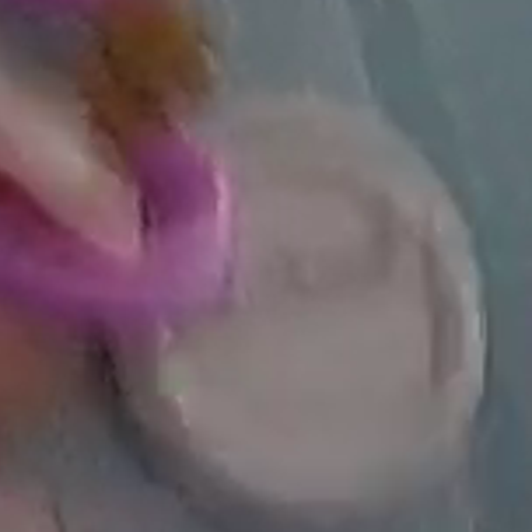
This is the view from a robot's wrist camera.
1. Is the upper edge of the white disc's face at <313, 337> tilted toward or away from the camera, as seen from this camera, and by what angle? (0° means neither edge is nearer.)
19 degrees away
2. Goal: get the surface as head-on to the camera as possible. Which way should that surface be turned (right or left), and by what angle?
Turn it 34 degrees left
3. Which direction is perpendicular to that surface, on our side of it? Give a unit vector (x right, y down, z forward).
x=0.51, y=-0.30, z=-0.80
